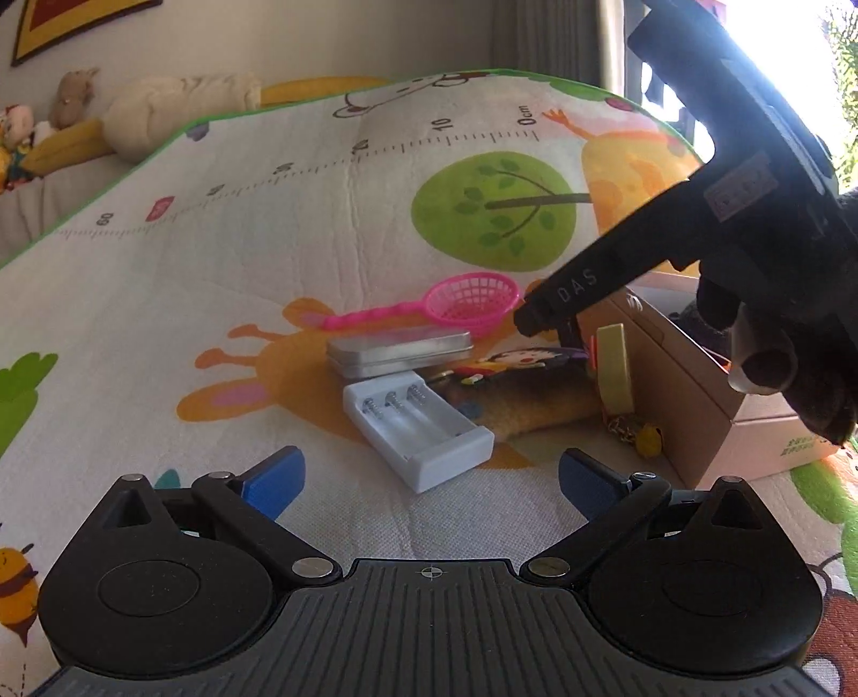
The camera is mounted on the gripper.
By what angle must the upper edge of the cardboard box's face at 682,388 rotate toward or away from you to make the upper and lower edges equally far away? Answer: Turn it 2 degrees toward me.
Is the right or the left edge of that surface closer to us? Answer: Right.
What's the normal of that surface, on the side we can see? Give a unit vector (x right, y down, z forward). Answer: [-0.99, -0.07, -0.15]
